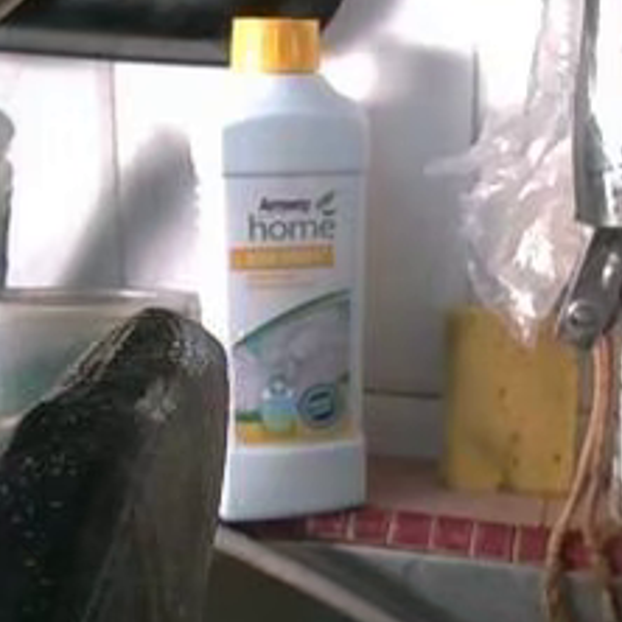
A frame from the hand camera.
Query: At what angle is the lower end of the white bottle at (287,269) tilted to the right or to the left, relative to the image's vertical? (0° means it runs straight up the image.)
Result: right by 3°
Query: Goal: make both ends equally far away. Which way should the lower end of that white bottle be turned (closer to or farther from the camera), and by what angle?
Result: turn it closer to the camera by 10°
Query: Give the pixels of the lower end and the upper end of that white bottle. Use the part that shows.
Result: (301,515) and (272,19)
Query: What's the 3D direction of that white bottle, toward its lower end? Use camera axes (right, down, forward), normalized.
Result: [0.05, 0.98, 0.20]
